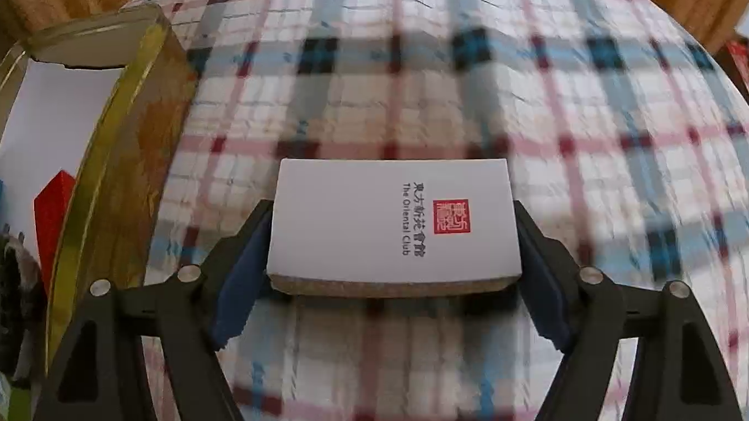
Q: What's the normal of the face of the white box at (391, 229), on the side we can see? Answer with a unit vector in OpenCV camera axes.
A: [-0.06, -0.34, -0.94]
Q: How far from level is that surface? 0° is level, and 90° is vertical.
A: 5 deg
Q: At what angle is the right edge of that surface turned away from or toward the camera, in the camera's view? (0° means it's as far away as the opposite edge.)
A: toward by 1 deg
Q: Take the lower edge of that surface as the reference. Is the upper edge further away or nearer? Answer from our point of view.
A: further away
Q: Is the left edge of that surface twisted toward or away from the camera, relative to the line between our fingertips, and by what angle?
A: away by 2 deg
